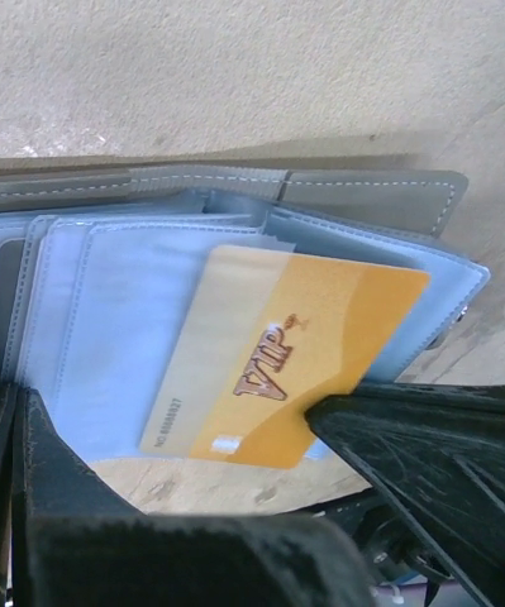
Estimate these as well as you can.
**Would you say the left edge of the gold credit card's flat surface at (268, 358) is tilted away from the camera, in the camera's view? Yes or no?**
no

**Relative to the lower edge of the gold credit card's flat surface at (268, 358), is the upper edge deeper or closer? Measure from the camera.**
closer

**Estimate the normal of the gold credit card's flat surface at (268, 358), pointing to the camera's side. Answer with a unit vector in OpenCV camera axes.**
(0.25, 0.60, -0.76)

